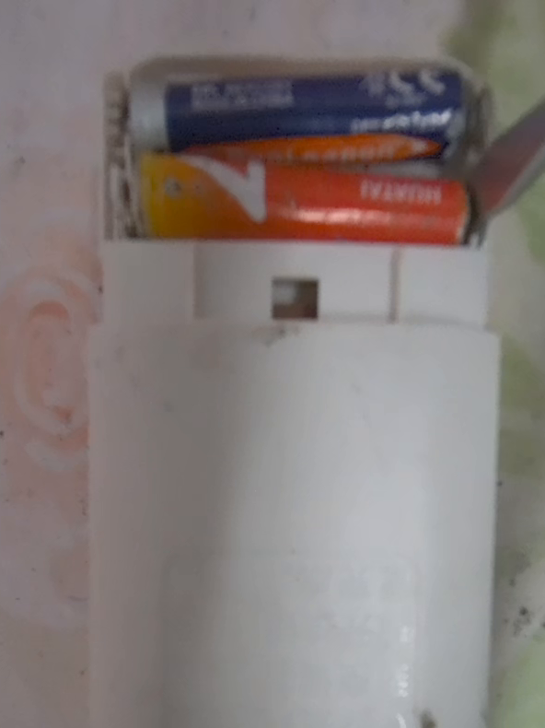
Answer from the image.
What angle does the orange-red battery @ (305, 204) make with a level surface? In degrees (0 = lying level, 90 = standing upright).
21°
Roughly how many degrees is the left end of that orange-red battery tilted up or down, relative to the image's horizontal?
3° up
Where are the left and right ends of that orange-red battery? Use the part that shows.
(137, 195) and (471, 214)
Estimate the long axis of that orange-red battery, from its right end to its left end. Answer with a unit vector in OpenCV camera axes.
[-1.00, -0.04, 0.02]
